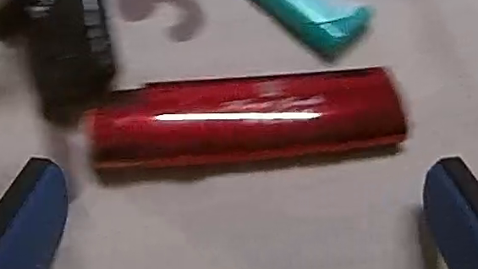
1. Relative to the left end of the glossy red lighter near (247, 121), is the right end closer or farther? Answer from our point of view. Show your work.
Ends: right (404, 106); left (89, 130)
Axis, left to right (right, down, forward): [0.99, -0.08, 0.13]
Result: farther
